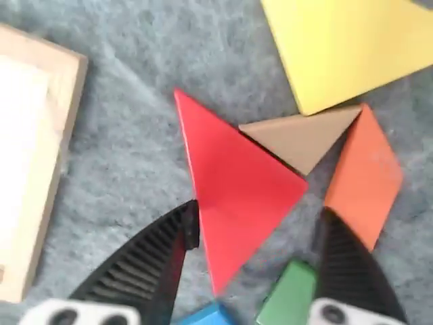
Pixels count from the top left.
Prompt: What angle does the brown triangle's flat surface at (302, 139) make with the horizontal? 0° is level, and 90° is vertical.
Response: 12 degrees

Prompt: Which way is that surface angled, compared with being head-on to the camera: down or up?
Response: down

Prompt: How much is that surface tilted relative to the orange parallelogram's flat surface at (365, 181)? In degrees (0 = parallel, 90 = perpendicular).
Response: 14 degrees

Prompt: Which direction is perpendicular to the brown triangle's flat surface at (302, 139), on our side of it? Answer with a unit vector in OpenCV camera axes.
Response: (-0.01, 0.48, -0.88)

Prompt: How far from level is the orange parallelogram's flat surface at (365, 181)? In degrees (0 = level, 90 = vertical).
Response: 3 degrees

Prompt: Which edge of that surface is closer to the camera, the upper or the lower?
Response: upper

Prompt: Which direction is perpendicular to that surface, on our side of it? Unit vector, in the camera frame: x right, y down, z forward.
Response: (-0.02, 0.26, -0.97)

